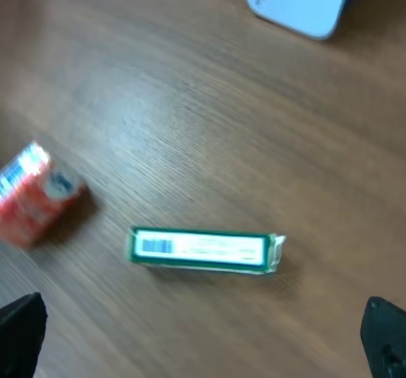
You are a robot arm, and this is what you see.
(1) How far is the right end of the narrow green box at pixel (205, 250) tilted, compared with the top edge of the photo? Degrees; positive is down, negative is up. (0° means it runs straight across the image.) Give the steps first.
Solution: Ends: right (284, 256); left (128, 245)
Result: 4
